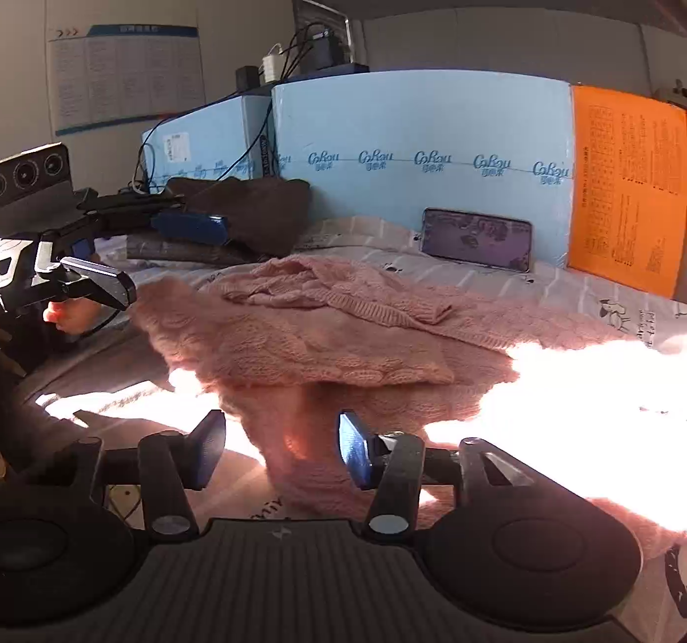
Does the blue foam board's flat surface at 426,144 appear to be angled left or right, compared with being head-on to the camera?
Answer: Left
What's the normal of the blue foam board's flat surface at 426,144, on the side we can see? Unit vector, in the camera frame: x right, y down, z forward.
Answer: x=-0.40, y=0.39, z=-0.83
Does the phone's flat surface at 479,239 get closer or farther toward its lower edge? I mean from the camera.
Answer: Closer
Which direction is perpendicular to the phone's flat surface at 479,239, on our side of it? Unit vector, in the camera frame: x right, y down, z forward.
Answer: x=-0.35, y=-0.09, z=-0.93
